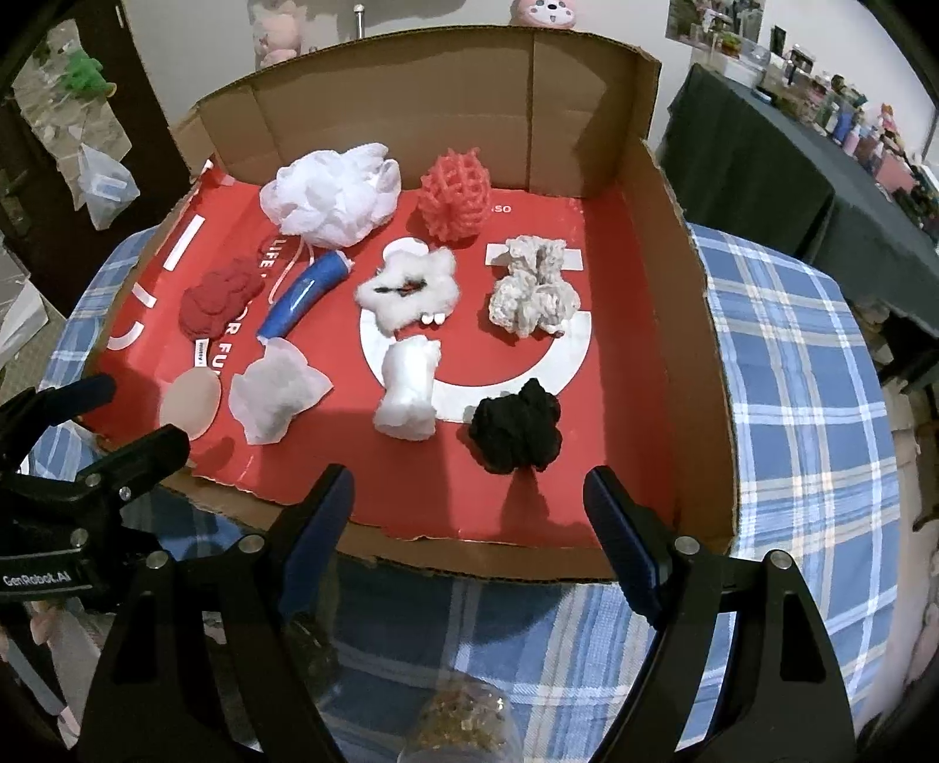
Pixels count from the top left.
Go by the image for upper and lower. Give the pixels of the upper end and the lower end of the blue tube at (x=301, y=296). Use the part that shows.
(x=344, y=253) and (x=261, y=342)

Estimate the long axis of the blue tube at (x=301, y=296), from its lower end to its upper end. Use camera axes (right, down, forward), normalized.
[0.60, -0.76, 0.25]

